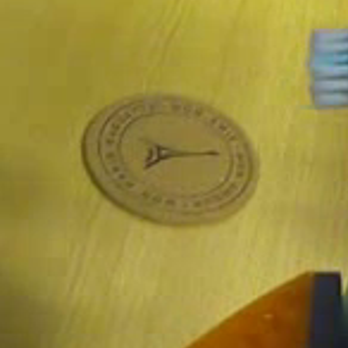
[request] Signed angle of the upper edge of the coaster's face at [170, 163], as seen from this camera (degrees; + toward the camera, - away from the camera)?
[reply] -36
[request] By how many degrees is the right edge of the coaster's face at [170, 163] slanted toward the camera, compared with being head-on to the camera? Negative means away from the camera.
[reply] -12
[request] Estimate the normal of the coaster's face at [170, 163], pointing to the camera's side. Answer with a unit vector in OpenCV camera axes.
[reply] (0.17, -0.57, -0.80)
